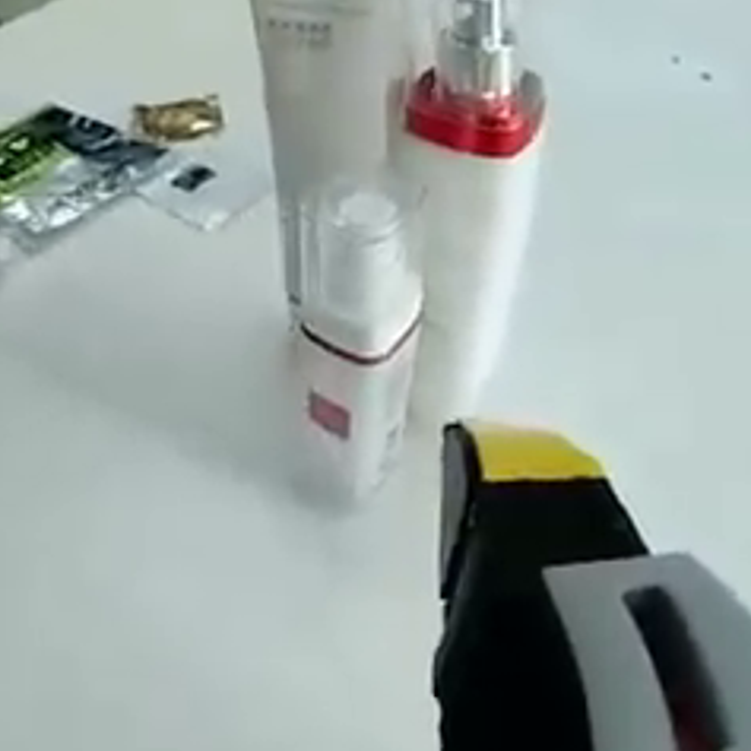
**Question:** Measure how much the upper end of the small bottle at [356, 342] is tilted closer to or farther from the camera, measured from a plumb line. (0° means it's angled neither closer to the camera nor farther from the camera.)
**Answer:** 7 degrees farther.

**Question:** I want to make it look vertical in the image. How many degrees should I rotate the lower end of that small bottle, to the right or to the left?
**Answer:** 0 degrees.

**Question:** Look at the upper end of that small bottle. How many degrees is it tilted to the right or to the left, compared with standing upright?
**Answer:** 4 degrees left.

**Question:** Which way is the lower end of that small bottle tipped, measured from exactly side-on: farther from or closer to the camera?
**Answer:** Farther.

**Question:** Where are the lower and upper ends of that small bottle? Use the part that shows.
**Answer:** [352, 502] and [350, 181]

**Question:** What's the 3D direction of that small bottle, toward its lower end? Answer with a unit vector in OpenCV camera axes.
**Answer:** [0.00, 0.73, 0.68]

